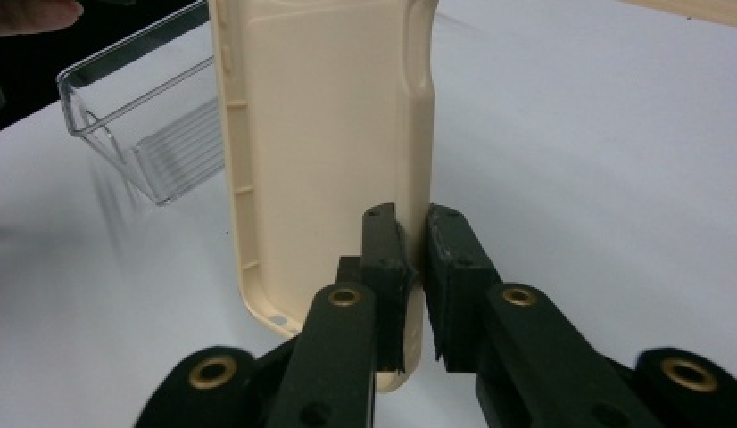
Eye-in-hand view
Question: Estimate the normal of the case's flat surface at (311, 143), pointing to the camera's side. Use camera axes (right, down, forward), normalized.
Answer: (-0.56, 0.26, -0.79)

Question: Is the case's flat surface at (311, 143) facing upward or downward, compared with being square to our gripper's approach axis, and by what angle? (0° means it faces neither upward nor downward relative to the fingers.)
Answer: 0 degrees

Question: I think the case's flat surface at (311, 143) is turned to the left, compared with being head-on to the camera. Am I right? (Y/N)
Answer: Y

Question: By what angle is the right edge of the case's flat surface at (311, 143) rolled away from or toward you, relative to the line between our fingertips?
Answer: 33 degrees toward

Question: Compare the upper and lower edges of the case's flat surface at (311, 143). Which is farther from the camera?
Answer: Lower

